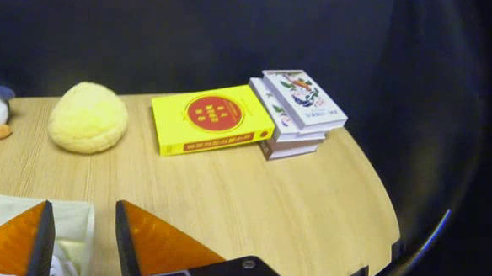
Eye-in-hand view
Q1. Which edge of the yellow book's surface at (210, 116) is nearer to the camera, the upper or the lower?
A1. lower

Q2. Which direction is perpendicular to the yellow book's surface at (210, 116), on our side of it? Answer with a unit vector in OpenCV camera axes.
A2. [0.19, -0.65, -0.73]

